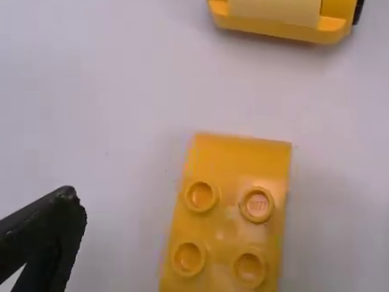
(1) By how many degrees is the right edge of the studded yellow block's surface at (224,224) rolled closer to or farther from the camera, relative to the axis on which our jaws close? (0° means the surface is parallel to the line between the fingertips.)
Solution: 3 deg closer to the camera
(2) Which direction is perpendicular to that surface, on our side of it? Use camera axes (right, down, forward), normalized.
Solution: [-0.19, -0.26, -0.95]
